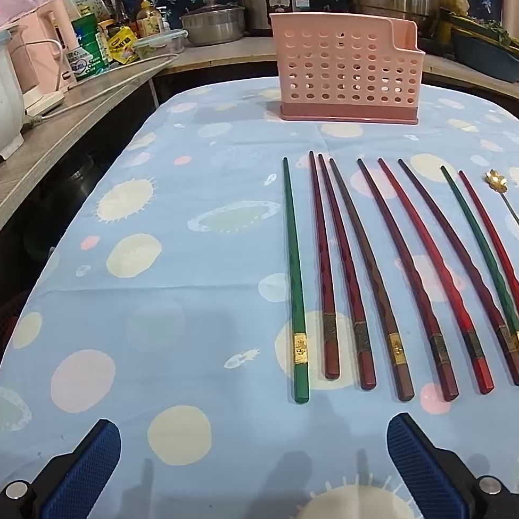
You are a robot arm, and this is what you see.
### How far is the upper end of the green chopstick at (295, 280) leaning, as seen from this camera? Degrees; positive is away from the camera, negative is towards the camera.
48

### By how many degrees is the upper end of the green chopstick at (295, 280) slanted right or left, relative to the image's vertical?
Left by 4°.

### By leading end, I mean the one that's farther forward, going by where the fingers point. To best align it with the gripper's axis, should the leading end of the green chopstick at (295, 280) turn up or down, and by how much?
Turn it down by 41°.

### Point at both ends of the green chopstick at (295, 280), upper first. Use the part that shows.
(284, 157) and (302, 403)

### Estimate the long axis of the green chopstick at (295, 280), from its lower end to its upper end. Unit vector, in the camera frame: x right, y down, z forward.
(0.02, -0.71, 0.70)

